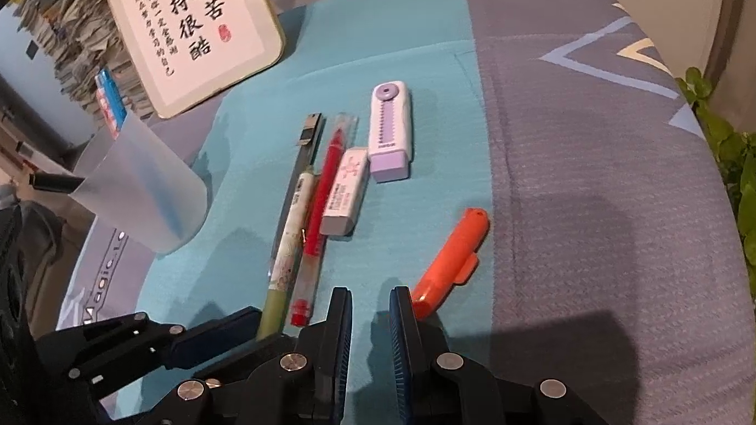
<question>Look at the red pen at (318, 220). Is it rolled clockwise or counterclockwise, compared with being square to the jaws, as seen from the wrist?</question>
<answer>CW</answer>
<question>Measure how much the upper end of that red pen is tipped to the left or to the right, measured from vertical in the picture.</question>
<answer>12 degrees right</answer>
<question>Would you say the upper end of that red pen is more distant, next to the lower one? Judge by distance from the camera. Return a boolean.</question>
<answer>true</answer>
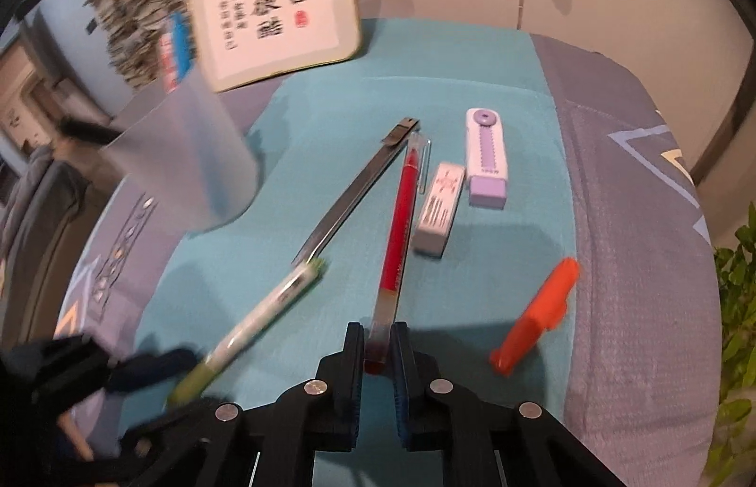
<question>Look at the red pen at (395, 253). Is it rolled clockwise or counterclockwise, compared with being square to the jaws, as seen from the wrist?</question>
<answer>CW</answer>
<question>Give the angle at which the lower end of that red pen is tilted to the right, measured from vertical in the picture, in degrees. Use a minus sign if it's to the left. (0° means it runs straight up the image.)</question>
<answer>-10</answer>
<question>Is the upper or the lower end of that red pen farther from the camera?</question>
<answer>upper</answer>
